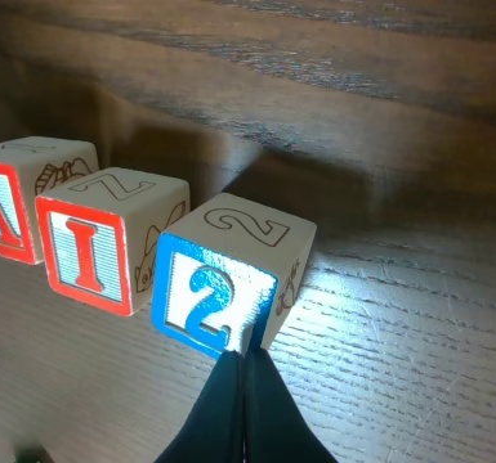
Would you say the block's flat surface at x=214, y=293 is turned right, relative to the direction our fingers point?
Nope

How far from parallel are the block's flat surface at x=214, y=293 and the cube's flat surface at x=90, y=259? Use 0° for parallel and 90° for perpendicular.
3°

